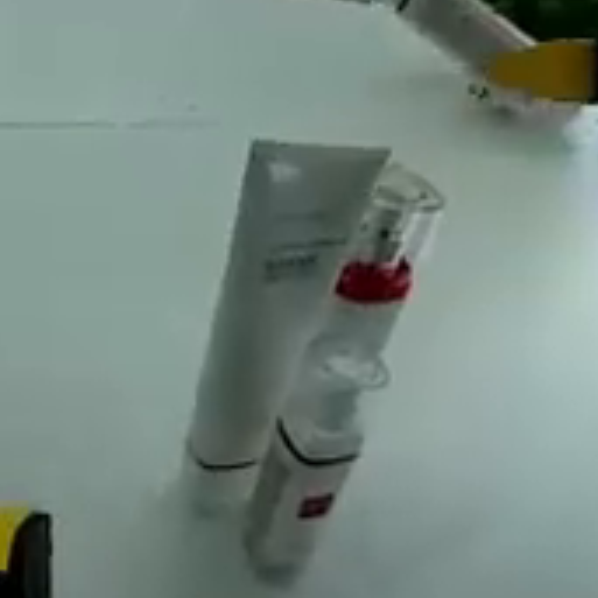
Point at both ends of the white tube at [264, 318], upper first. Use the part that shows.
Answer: [326, 129] and [208, 507]
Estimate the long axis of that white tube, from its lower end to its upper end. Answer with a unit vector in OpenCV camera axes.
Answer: x=0.28, y=-0.82, z=-0.50
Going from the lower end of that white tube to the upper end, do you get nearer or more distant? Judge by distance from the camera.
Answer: nearer
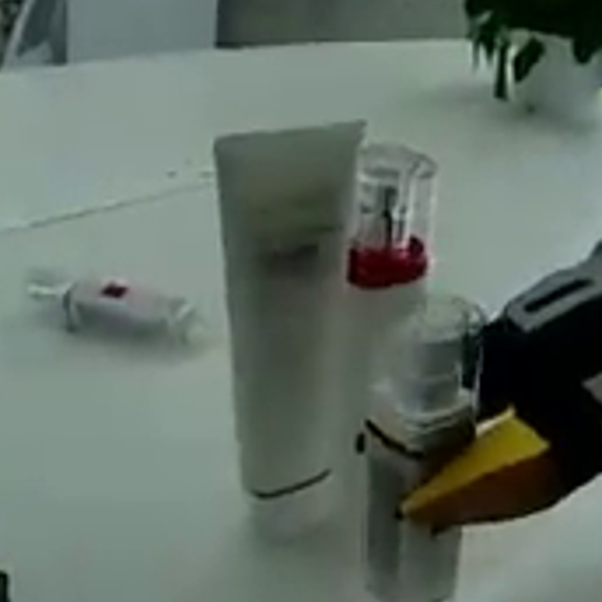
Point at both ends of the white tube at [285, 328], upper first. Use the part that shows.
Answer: [289, 121] and [291, 533]
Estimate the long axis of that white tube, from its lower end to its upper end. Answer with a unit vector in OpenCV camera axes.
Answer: x=0.01, y=-0.89, z=-0.45
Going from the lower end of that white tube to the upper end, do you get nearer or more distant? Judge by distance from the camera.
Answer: nearer
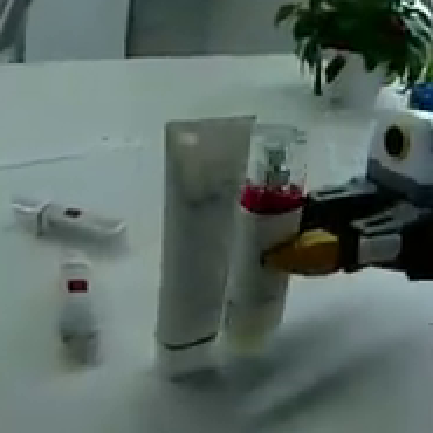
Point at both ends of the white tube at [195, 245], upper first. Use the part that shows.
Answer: [212, 113] and [177, 376]
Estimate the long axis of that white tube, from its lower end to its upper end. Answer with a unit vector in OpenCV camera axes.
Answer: x=0.12, y=-0.88, z=-0.45
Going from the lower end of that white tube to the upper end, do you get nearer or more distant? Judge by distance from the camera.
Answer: nearer
